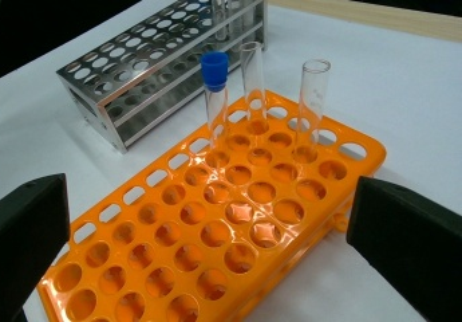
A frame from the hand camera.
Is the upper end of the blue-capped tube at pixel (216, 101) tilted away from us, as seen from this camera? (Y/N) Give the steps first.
Ends: upper (214, 51); lower (217, 148)
Axis, lower to upper (right, down, forward): (0.01, -0.57, -0.82)
Result: N

